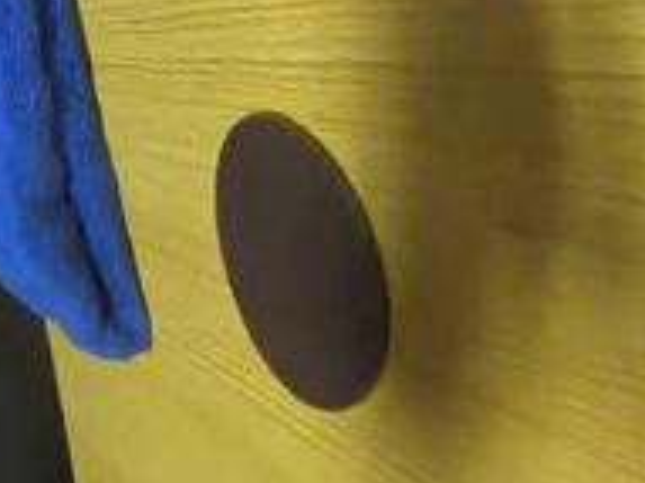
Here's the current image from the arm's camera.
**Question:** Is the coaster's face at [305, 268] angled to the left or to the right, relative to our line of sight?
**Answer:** left

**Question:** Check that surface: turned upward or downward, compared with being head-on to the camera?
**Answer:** down

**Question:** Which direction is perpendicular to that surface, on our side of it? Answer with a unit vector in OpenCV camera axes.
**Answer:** (-0.79, 0.31, -0.53)

